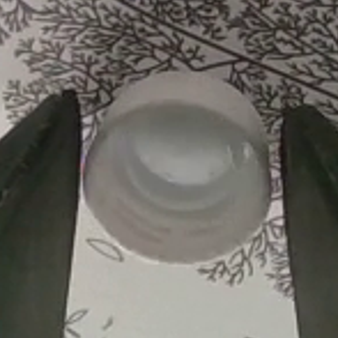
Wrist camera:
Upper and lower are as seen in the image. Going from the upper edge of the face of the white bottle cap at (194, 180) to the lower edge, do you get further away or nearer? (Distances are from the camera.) further away
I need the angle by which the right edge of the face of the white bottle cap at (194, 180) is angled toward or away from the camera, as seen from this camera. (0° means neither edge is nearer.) toward the camera by 3°
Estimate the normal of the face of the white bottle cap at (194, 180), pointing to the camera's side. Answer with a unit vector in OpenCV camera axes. (-0.08, 0.44, -0.90)
